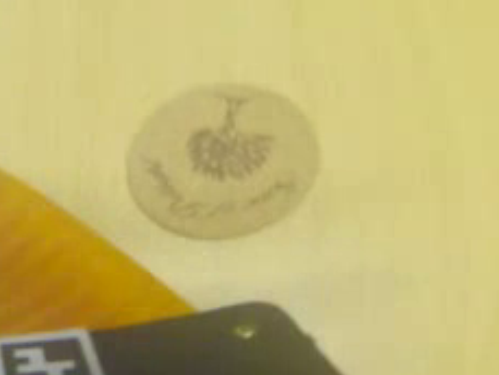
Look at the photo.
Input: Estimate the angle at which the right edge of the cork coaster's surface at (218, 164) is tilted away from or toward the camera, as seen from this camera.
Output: 6° away
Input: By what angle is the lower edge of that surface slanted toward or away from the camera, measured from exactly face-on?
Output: 22° toward
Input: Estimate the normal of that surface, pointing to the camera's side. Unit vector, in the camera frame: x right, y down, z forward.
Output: x=0.13, y=-0.34, z=-0.93
